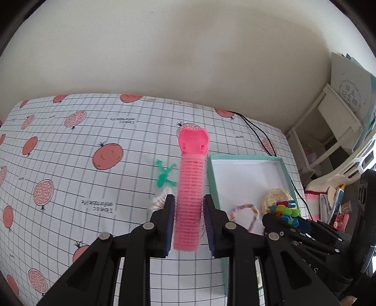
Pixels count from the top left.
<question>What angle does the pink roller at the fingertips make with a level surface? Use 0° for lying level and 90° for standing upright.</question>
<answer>15 degrees</answer>
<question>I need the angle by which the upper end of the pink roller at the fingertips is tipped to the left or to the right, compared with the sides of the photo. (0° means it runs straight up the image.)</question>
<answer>Right by 5 degrees</answer>
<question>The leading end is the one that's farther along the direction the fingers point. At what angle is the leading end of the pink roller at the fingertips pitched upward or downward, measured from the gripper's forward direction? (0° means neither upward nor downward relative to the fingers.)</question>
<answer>Up by 58 degrees</answer>
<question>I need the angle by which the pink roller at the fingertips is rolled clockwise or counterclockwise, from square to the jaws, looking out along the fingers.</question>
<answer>CW by 5 degrees</answer>
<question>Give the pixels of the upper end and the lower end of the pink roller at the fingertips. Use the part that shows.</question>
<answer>(195, 128) and (185, 251)</answer>
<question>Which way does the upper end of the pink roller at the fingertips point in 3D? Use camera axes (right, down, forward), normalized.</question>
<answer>(0.08, -0.94, 0.34)</answer>
